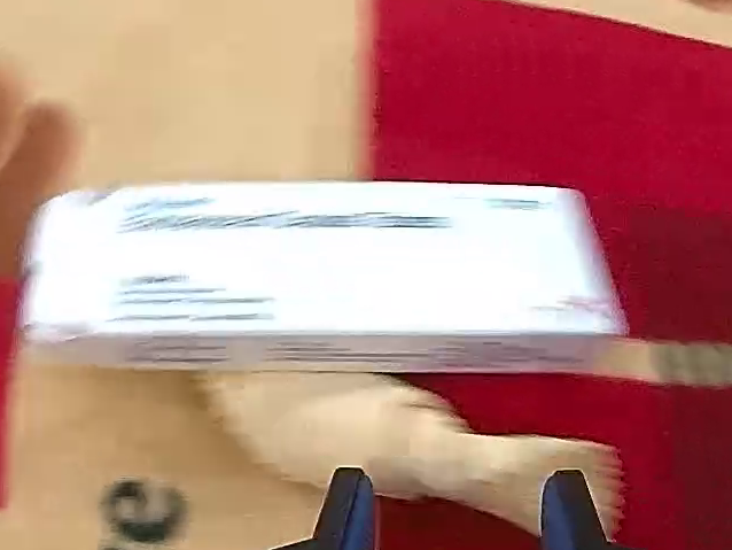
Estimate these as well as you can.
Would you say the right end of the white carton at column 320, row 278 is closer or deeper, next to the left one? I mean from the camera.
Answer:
Deeper
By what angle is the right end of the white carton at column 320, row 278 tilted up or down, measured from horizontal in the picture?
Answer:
Up by 3°
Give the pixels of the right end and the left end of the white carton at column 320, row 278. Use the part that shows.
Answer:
column 622, row 267 and column 21, row 296
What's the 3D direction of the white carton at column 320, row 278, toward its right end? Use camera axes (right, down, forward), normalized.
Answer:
[0.98, -0.04, 0.19]
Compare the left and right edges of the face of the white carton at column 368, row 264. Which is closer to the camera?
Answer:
The left edge
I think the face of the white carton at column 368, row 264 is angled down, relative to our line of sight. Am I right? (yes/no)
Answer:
No
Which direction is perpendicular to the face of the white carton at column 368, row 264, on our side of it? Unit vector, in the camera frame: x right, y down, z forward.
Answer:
[0.13, -0.66, -0.74]
